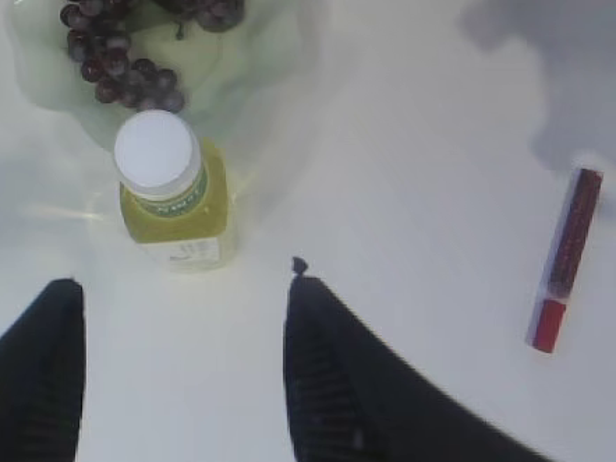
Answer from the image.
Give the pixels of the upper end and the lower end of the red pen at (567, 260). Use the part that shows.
(593, 170) and (541, 351)
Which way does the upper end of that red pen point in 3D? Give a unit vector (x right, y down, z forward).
x=0.35, y=-0.91, z=0.19
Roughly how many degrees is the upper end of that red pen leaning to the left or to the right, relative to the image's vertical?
To the right by 16 degrees
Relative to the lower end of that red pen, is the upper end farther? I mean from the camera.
Yes
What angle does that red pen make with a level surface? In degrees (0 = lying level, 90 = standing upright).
0 degrees
